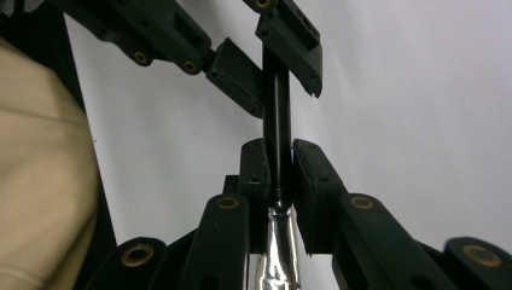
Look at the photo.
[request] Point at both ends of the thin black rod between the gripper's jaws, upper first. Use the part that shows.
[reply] (x=274, y=45) and (x=281, y=209)
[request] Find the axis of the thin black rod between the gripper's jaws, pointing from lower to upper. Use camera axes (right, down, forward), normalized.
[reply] [-0.04, -0.99, 0.10]
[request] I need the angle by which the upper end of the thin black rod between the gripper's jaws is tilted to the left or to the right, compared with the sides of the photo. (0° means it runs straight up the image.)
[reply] 3 degrees to the left
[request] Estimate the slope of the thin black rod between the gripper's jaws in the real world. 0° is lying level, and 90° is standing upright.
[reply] 1 degree
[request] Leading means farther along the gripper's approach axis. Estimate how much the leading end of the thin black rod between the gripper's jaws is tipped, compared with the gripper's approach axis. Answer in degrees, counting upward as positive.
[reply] 66
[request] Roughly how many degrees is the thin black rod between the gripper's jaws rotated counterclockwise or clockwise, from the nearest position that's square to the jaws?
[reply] 3 degrees counterclockwise
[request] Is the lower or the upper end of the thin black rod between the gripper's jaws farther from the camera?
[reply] the upper end
